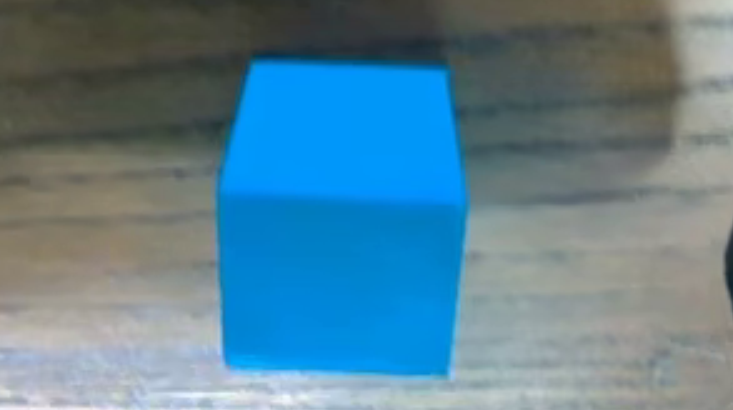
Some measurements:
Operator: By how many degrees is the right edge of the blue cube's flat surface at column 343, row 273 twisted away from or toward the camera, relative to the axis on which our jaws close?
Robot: 1 degree toward
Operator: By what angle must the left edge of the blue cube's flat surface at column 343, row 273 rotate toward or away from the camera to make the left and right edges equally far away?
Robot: turn it 3 degrees toward the camera
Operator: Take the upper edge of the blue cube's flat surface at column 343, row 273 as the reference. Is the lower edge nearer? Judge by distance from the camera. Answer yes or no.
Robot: no
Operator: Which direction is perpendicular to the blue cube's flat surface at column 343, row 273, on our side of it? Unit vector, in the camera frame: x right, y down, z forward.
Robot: [-0.02, 0.56, -0.83]
